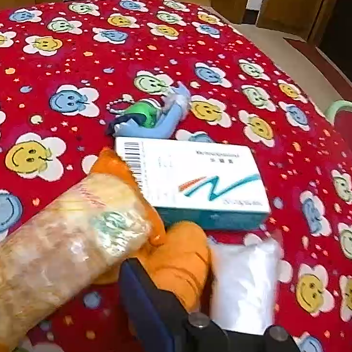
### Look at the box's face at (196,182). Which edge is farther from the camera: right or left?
Right.

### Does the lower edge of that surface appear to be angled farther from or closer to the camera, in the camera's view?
Closer.

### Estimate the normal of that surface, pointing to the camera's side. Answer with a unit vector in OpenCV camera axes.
[0.34, -0.61, -0.72]

